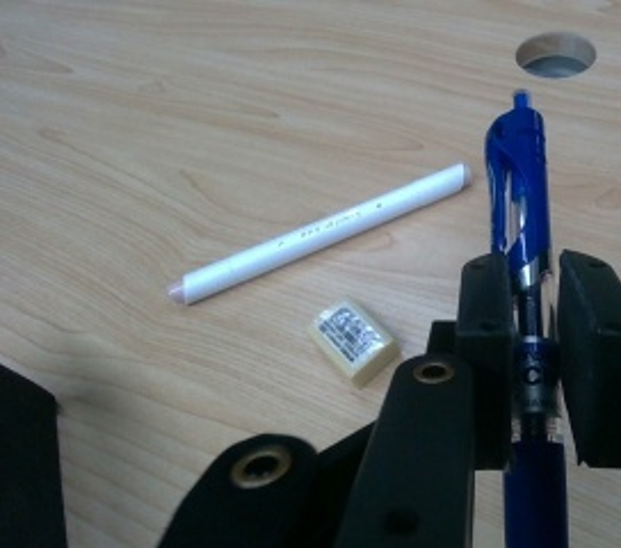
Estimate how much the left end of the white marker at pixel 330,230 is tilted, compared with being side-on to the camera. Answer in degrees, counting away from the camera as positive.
3
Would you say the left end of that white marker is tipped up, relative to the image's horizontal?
no
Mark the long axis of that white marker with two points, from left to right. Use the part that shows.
170,296 and 470,173
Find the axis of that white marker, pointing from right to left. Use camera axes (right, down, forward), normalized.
(-0.91, 0.40, 0.12)
